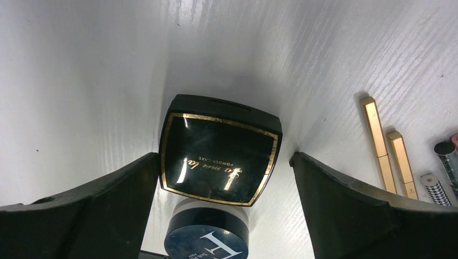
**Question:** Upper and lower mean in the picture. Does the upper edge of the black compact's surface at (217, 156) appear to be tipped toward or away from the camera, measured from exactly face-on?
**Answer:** Toward the camera

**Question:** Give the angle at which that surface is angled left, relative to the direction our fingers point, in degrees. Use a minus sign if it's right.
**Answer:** 3

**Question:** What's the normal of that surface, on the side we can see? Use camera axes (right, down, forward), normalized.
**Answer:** [-0.05, 0.52, -0.85]

